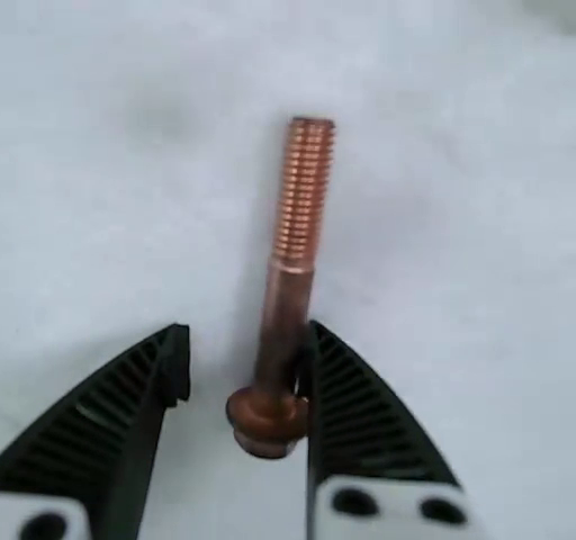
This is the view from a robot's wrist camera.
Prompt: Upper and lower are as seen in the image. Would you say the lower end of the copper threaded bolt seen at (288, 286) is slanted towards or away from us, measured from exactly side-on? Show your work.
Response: Ends: lower (261, 457); upper (316, 118)
Axis, upper to lower (right, down, forward): x=-0.15, y=0.93, z=0.33
Result: Away from us.

